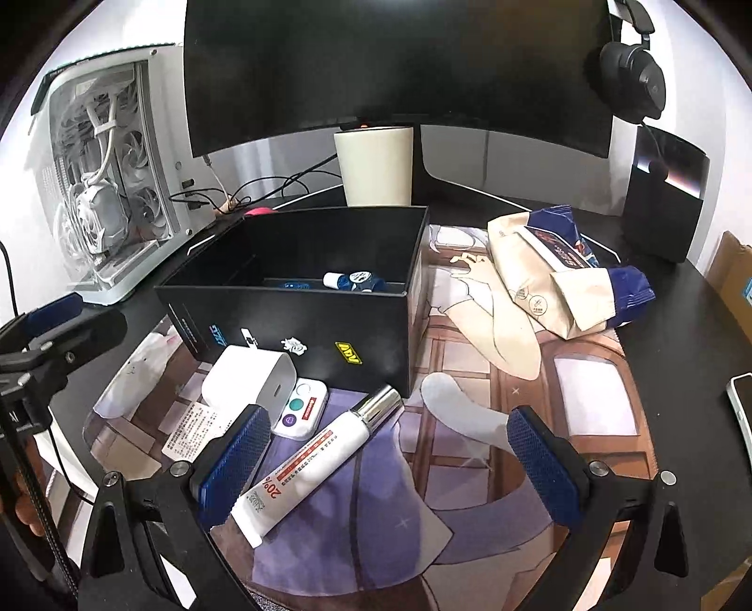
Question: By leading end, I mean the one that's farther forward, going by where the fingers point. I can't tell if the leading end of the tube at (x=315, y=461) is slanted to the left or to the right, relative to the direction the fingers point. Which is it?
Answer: To the right.

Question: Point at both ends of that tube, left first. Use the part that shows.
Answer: (x=235, y=529) and (x=393, y=388)

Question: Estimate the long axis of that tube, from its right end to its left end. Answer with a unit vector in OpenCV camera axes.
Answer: (-0.69, 0.53, -0.49)

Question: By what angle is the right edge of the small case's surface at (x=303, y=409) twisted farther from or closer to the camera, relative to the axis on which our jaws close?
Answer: Closer to the camera by 3 degrees.

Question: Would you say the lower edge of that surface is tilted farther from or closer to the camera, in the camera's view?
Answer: Closer to the camera.

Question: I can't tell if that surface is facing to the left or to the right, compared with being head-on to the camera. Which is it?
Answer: To the left.

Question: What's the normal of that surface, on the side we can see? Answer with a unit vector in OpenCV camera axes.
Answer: (-0.08, -0.78, -0.62)

